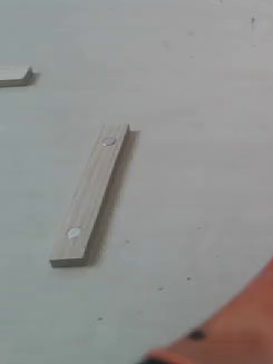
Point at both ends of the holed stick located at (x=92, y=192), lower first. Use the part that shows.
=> (x=65, y=269) and (x=117, y=121)
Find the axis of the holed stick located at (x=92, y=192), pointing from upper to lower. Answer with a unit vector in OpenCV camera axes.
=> x=-0.16, y=0.72, z=-0.67
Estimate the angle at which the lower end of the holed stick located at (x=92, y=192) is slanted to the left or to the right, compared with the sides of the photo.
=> left by 19 degrees
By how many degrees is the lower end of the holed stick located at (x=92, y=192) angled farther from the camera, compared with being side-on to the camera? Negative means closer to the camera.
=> -41
